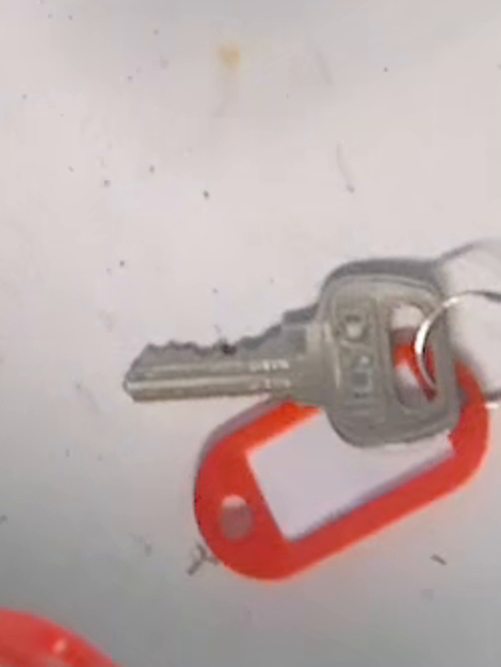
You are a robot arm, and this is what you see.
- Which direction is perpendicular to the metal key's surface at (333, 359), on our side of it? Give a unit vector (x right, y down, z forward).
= [-0.26, 0.11, -0.96]
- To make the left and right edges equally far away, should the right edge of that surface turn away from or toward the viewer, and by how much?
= turn it 12° away from the viewer
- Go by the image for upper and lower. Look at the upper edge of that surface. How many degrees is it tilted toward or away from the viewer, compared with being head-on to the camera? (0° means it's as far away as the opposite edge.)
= 7° toward the viewer
